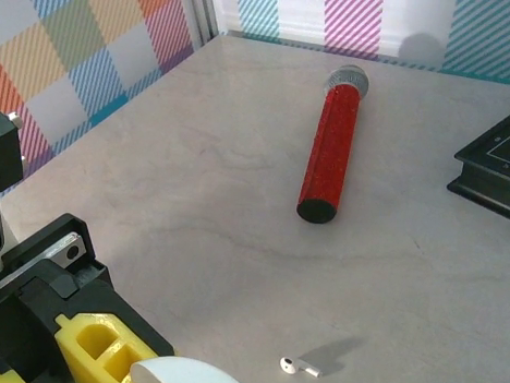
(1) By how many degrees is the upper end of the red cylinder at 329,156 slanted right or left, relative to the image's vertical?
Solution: Right by 13°
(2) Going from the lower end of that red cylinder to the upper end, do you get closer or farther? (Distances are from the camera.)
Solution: Farther
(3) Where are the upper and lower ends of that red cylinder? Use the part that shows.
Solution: 346,84 and 314,223
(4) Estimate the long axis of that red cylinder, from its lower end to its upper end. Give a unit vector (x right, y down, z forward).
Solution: [0.23, -0.72, 0.66]
